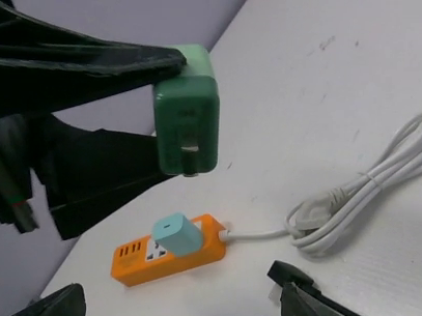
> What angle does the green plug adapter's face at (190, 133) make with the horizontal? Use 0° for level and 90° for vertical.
86 deg.
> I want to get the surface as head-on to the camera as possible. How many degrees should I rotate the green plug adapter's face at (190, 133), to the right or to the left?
Turn it left by 4 deg.
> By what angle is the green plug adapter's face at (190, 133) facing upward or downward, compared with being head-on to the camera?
Down by 31 deg.
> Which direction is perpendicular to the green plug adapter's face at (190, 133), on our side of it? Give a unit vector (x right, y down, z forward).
[0.10, 0.56, -0.82]
